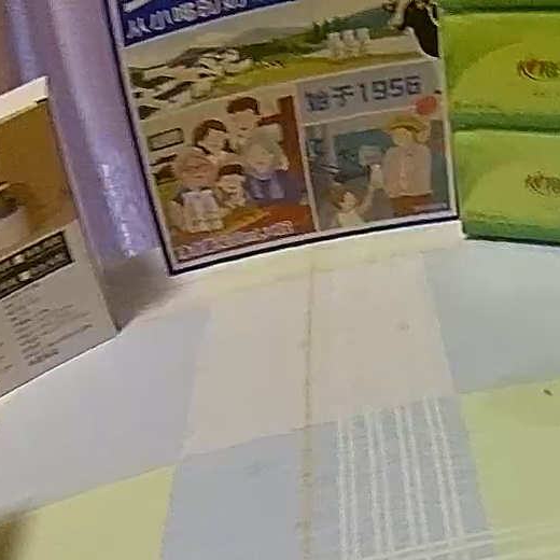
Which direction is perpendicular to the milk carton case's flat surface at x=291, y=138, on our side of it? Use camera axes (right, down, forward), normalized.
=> [-0.11, 0.44, -0.89]
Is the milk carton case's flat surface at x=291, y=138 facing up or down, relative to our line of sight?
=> down
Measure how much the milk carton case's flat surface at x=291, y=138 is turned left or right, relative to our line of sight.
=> left by 7°
